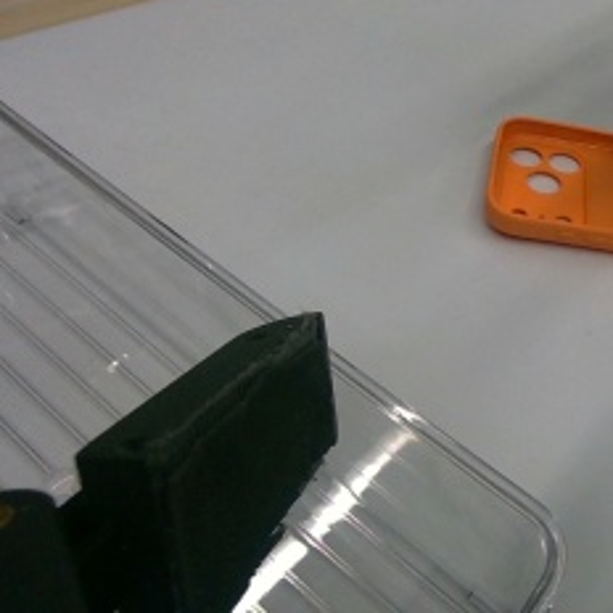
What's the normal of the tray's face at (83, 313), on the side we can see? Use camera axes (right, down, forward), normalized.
(-0.16, -0.63, -0.76)

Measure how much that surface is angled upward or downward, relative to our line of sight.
Upward by 42 deg

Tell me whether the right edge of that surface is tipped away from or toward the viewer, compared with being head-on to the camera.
Toward the viewer

